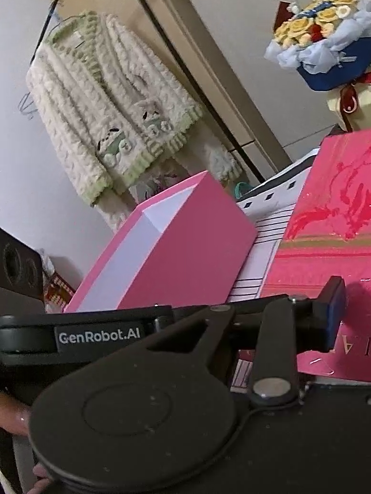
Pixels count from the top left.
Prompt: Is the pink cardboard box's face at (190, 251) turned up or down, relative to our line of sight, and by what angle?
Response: up by 11 degrees

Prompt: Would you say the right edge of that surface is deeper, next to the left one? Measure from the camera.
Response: yep

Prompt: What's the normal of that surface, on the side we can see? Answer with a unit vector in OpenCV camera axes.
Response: (0.56, -0.16, -0.81)

